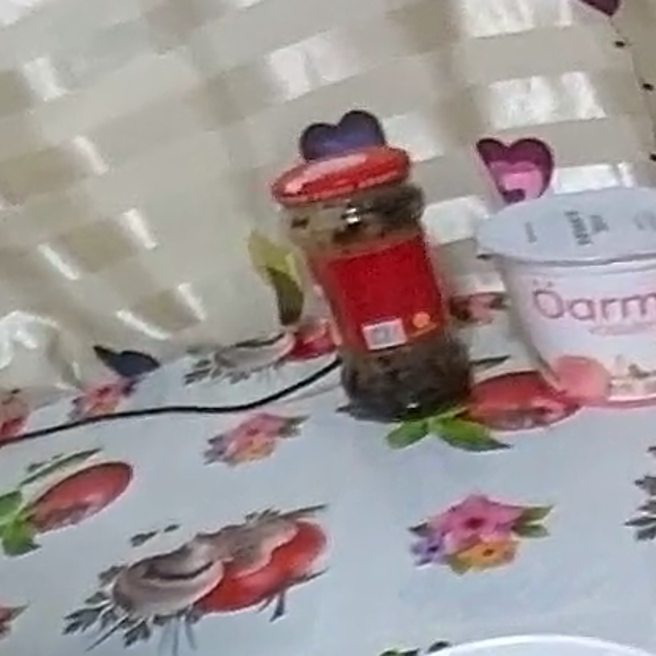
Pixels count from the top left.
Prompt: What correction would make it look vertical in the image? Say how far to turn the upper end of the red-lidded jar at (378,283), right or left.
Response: Turn it right by 17°

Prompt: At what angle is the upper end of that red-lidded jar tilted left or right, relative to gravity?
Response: Right by 1°

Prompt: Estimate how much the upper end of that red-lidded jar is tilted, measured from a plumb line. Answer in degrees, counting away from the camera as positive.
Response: -1

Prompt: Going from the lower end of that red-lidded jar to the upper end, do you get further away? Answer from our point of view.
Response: No

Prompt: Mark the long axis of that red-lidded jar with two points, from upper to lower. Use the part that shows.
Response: (337,151) and (417,418)

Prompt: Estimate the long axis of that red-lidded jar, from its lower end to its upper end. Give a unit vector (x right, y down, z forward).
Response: [-0.27, -0.90, -0.35]

